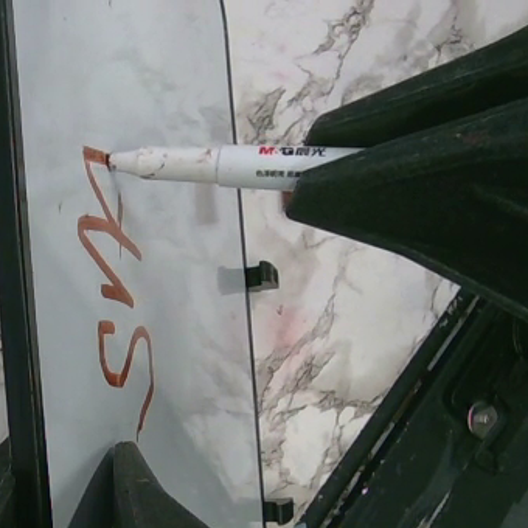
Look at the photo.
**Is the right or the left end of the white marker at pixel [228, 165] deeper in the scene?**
Left.

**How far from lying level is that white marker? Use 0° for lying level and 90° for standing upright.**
47 deg.

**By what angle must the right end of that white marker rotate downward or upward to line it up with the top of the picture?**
Turn it down by 1 deg.

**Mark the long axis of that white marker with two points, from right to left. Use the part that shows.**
[357, 164] and [107, 166]

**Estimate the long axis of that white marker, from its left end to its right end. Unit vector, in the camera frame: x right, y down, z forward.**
x=0.96, y=0.09, z=-0.25

